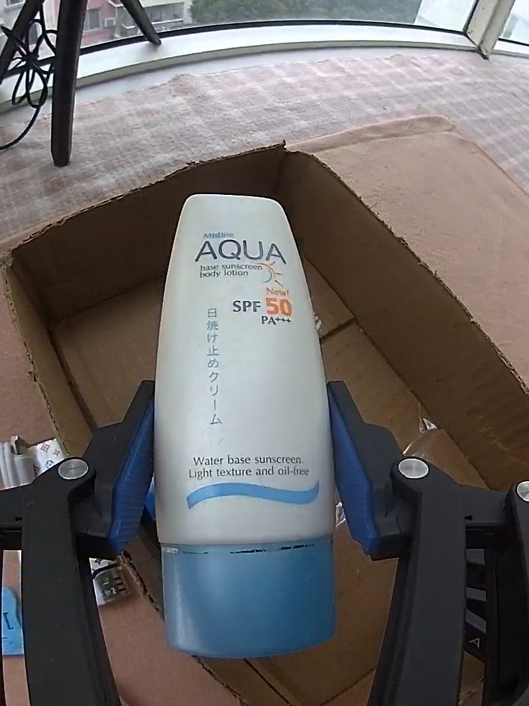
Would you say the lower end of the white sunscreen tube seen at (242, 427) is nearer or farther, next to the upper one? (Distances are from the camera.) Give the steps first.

Ends: lower (254, 656); upper (231, 193)
Axis, upper to lower (right, down, forward): x=0.07, y=0.93, z=-0.37
Result: Nearer

